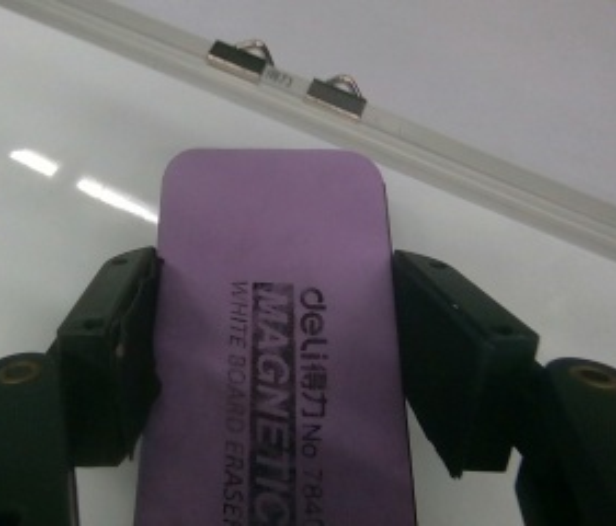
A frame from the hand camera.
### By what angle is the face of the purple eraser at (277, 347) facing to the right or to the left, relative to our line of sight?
4° right

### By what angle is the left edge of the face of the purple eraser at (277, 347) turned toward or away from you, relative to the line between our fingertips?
3° away

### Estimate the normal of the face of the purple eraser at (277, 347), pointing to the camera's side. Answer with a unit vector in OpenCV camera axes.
x=0.12, y=-0.29, z=-0.95

